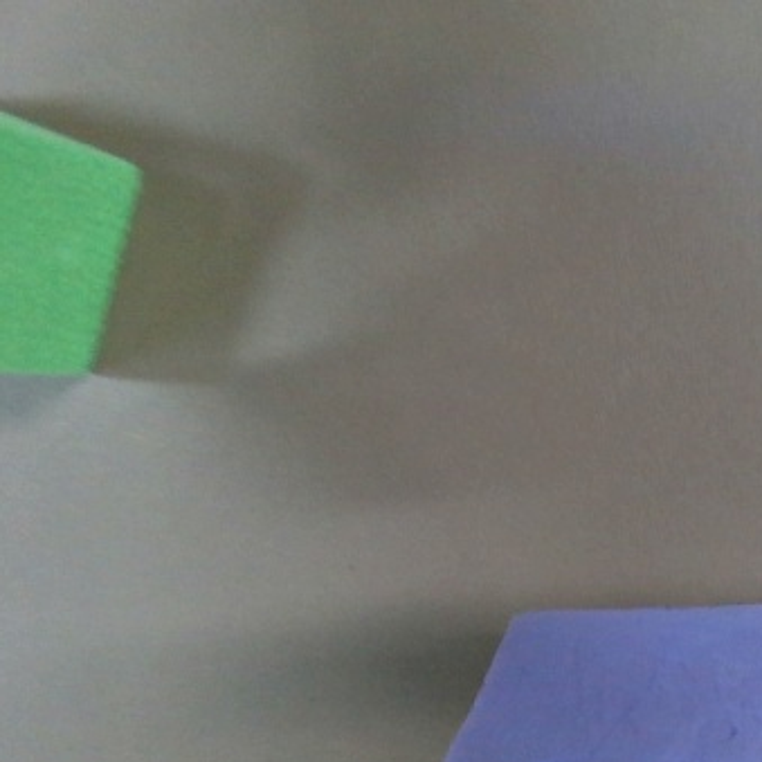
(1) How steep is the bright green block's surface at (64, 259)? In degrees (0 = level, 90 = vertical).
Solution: 85°.
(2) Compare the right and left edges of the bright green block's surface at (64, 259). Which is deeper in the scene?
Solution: The right edge.
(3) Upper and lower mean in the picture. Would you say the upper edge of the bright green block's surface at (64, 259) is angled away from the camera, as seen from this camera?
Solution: No.
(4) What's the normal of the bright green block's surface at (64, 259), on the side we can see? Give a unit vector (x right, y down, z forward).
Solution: (0.85, 0.37, -0.37)
